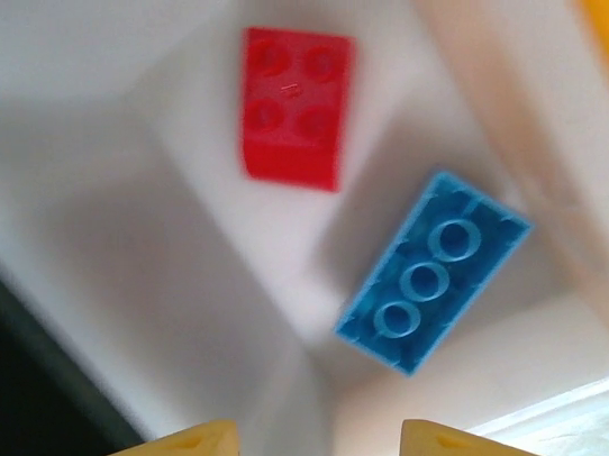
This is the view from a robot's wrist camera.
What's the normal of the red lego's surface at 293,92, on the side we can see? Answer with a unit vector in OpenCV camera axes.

(-0.21, 0.22, -0.95)

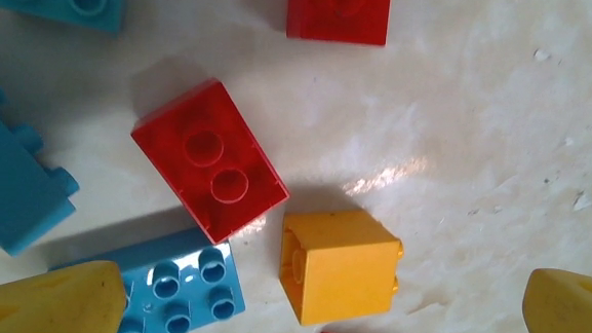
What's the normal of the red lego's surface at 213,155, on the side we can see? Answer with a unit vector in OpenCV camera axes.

(0.25, 0.31, -0.92)

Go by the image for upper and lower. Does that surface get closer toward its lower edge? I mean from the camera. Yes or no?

no

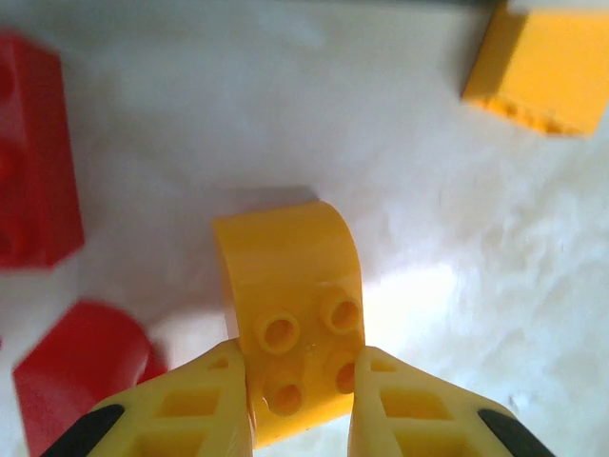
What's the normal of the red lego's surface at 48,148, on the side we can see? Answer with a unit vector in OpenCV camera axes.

(0.99, -0.02, 0.13)

